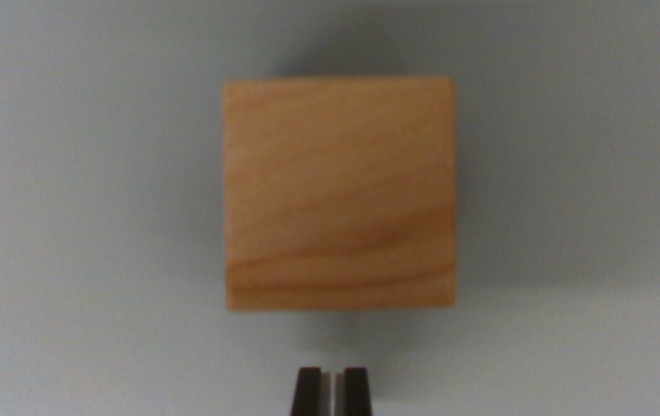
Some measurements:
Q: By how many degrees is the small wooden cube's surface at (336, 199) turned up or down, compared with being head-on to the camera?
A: 7 deg down
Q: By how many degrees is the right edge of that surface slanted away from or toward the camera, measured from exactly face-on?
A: 0 deg
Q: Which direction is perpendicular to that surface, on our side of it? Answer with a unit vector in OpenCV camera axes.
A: x=0.00, y=0.13, z=-0.99
